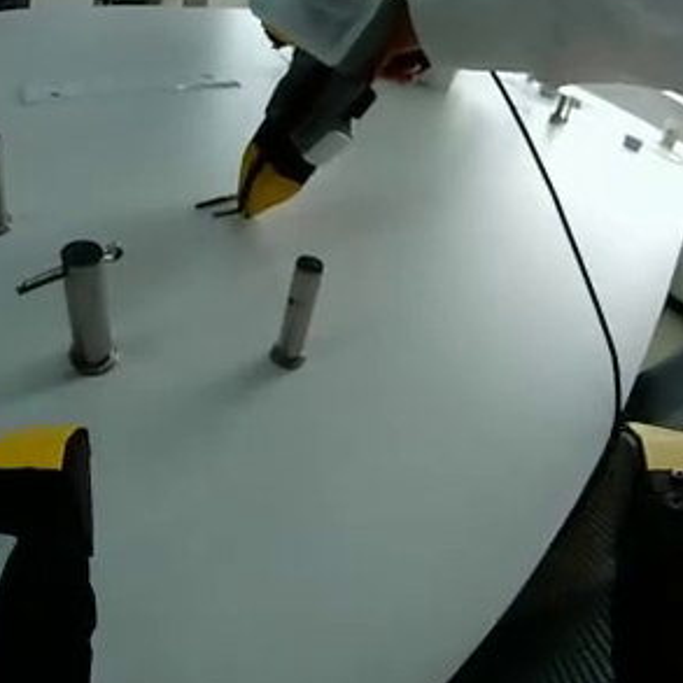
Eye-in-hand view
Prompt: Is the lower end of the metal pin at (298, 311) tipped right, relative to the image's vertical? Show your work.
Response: Ends: lower (285, 367); upper (311, 256)
Result: no

